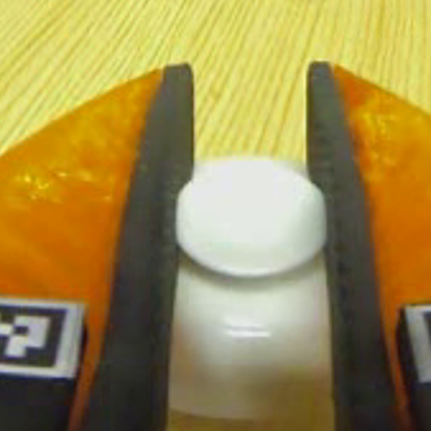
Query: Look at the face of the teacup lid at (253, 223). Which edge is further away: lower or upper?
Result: The upper edge.
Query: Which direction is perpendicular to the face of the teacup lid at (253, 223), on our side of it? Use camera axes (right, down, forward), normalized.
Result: [-0.01, -0.57, -0.82]
